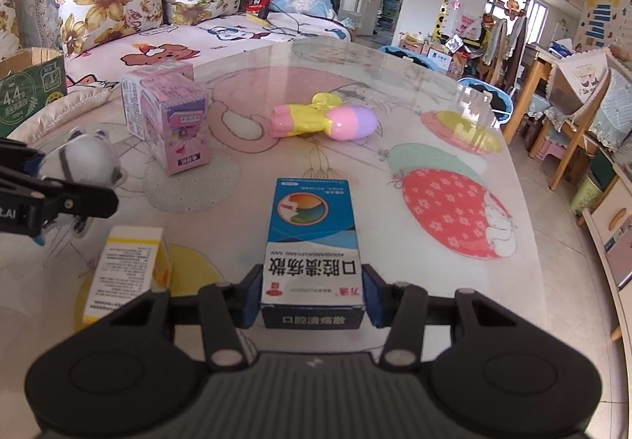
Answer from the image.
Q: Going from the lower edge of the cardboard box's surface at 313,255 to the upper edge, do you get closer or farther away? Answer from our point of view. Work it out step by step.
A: Normal (right, down, forward): [0.05, -0.69, -0.72]
Result: farther away
